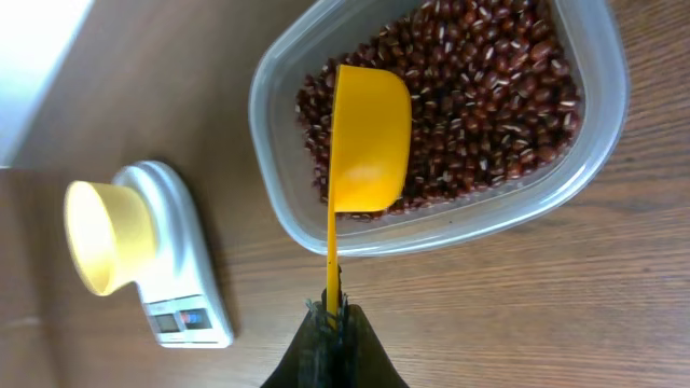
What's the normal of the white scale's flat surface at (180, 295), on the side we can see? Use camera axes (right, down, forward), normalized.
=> (-0.56, 0.20, -0.80)
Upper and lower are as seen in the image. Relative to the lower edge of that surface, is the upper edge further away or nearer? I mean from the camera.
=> nearer
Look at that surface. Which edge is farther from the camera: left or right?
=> the left edge
